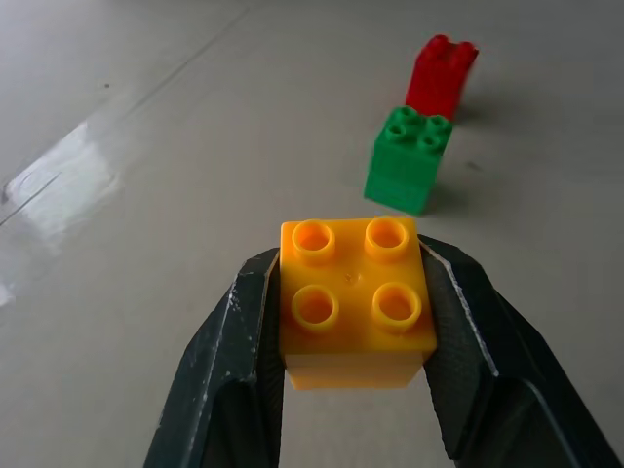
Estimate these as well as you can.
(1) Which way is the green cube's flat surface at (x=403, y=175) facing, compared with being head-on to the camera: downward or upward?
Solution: down
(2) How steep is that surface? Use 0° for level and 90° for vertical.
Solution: 79 degrees
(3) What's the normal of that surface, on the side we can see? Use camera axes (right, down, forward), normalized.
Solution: [-0.38, 0.60, -0.70]
